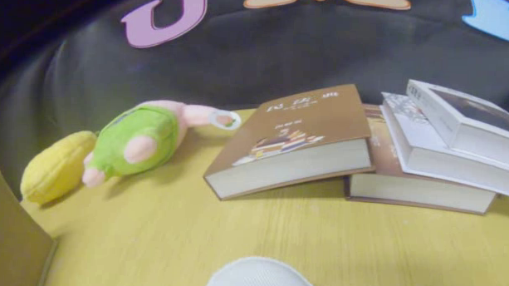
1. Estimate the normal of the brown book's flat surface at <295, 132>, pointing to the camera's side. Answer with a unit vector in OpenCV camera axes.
(-0.43, -0.84, -0.34)
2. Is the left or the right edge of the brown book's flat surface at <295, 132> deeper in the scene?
left
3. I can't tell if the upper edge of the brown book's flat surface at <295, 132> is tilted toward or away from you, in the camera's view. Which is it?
away
